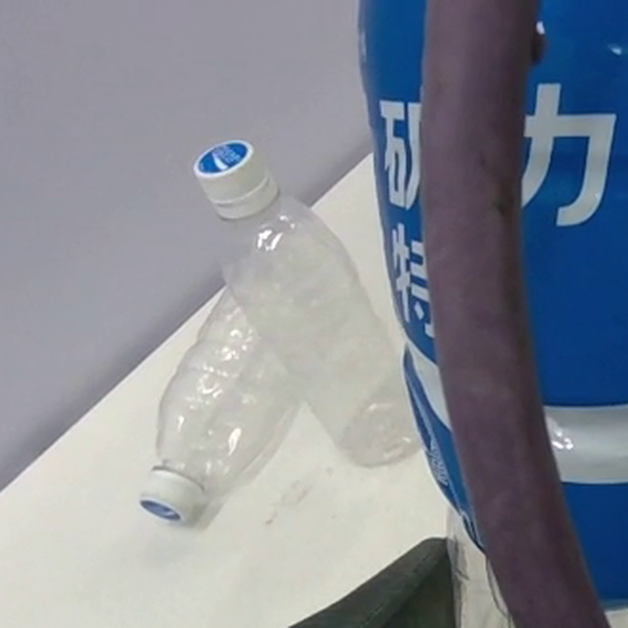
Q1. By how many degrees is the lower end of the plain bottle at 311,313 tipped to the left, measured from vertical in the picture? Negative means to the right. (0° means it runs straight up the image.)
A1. -30

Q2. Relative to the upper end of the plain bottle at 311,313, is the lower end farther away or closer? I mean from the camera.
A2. Farther away

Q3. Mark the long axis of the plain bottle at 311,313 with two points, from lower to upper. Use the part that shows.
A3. 395,461 and 217,146

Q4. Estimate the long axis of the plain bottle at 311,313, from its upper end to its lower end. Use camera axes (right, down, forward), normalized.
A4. [0.39, 0.75, 0.53]

